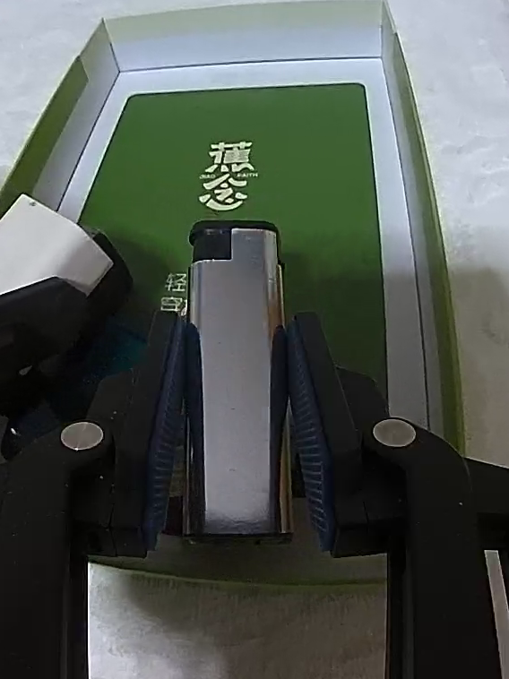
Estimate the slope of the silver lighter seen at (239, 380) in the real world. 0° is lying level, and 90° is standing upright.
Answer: 15°
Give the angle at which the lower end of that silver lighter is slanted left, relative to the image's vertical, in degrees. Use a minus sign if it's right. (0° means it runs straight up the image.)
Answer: 1
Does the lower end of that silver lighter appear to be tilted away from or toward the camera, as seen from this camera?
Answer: Toward
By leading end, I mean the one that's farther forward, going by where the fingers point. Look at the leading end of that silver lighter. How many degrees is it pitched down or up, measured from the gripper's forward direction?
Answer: 46° up
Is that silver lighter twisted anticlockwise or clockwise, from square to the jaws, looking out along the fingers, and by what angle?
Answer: 2° clockwise
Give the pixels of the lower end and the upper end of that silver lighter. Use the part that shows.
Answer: (236, 537) and (242, 220)
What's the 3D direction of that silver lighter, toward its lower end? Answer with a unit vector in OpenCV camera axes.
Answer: (-0.01, 0.97, -0.24)
